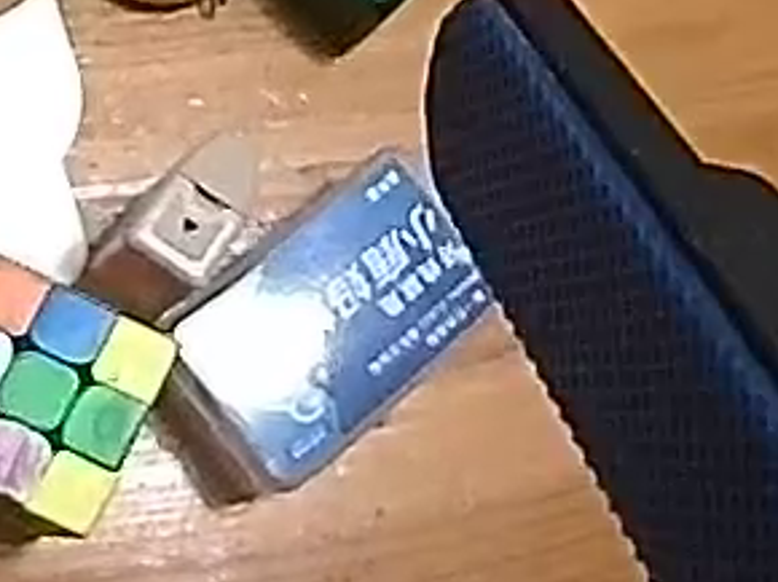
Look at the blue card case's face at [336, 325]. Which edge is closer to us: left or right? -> The left edge.
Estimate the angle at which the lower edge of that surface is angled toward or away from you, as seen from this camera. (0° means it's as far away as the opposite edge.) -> 7° toward me.
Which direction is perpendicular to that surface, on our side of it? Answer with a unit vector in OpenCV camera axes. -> x=0.37, y=-0.14, z=-0.92
